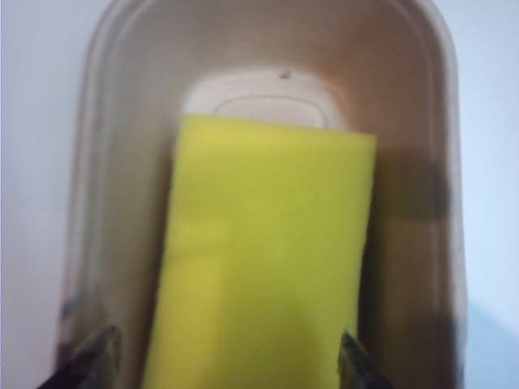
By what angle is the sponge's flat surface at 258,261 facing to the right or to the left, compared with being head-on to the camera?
2 deg left

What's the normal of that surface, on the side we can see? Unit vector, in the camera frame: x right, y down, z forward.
x=-0.03, y=-0.13, z=-0.99

